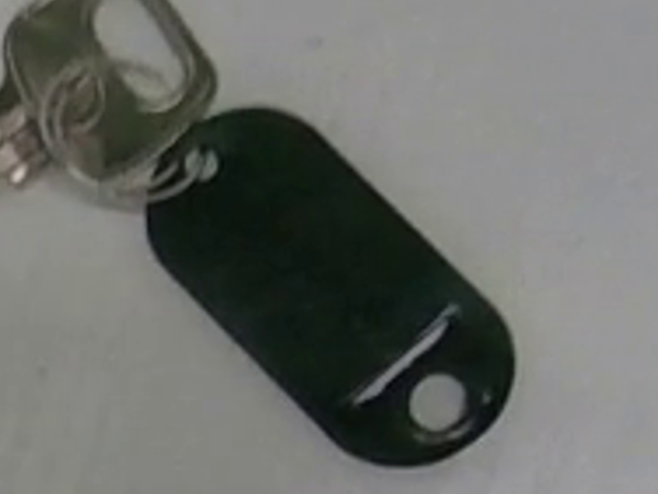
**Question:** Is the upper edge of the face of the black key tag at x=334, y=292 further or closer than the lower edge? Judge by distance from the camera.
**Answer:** Further.

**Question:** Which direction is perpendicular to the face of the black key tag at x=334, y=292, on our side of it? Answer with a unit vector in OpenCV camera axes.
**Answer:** x=0.02, y=-0.17, z=-0.99

